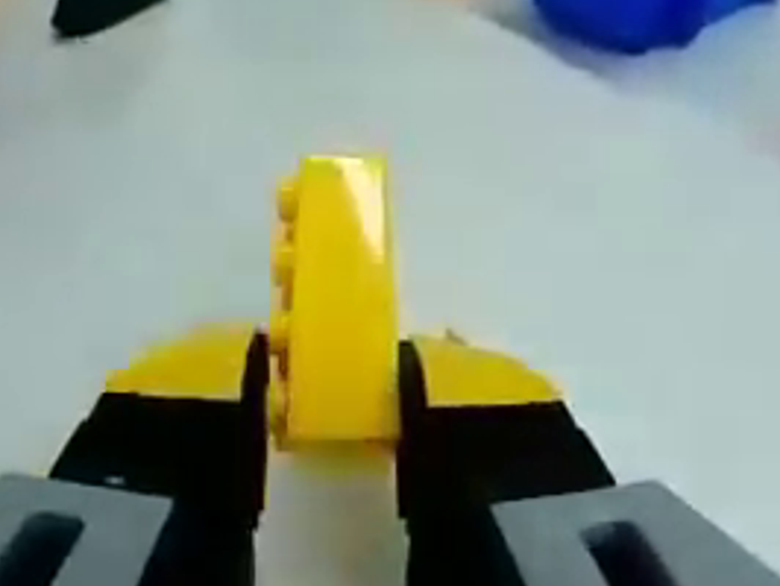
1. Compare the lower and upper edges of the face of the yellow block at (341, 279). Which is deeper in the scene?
upper
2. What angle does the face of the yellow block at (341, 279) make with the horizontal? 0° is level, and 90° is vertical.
15 deg
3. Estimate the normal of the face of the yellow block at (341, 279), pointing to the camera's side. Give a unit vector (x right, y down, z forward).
x=0.06, y=-0.50, z=-0.87
